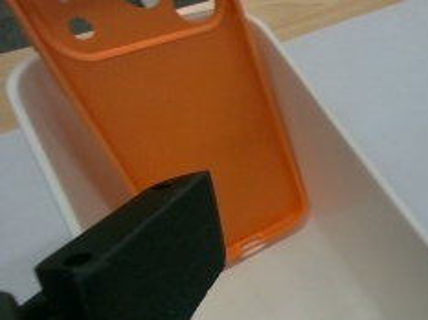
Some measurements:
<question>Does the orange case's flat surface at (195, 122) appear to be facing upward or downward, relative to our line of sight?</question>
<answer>downward</answer>
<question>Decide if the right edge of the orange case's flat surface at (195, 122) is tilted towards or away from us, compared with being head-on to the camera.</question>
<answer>away from us</answer>
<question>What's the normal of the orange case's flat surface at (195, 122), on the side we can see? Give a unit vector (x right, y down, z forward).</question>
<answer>x=0.18, y=0.30, z=-0.94</answer>
